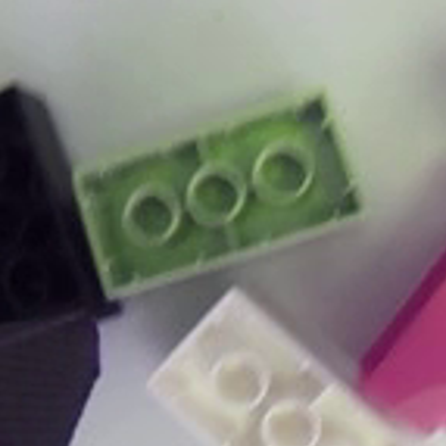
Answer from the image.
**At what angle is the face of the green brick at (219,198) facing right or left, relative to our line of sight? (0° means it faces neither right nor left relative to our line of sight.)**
10° left

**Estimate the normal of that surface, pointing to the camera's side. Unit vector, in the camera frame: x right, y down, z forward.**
x=-0.17, y=-0.08, z=-0.98

